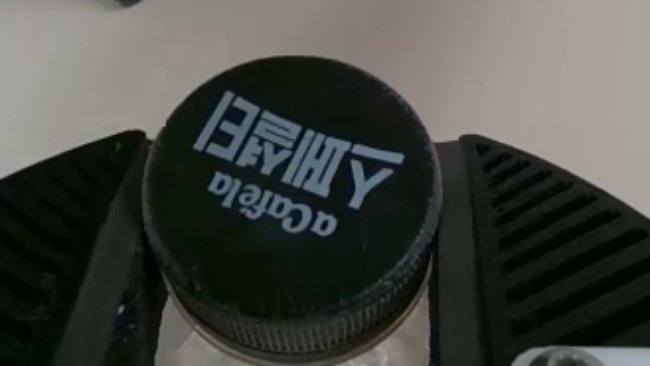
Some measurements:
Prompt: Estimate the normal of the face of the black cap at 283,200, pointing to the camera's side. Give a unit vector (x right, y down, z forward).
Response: [-0.02, -0.45, -0.89]

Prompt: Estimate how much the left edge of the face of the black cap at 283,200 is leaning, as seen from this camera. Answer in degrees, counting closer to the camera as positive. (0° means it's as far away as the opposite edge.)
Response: -4

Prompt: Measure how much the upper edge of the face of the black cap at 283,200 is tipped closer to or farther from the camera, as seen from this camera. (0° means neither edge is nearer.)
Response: 25° farther from the camera

